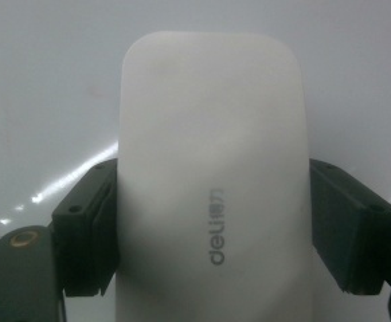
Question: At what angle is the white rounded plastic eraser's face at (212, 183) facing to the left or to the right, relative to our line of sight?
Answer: Right by 8°.

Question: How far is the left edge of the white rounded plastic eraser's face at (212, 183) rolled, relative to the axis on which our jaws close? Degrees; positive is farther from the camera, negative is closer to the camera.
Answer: -2

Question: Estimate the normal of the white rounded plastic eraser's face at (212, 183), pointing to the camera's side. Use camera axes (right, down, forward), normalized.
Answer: [0.08, -0.18, -0.98]

